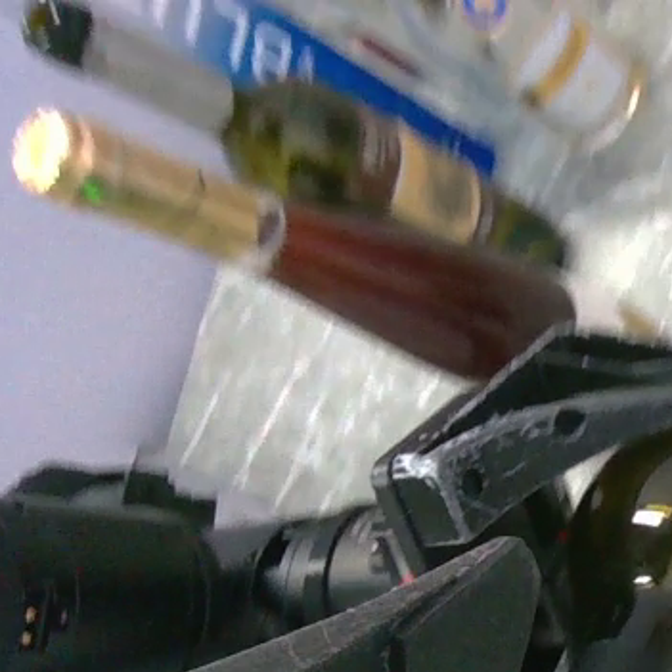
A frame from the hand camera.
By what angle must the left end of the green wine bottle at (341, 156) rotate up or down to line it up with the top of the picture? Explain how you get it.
Ends: left (24, 22); right (570, 251)
Result: Turn it 23° down
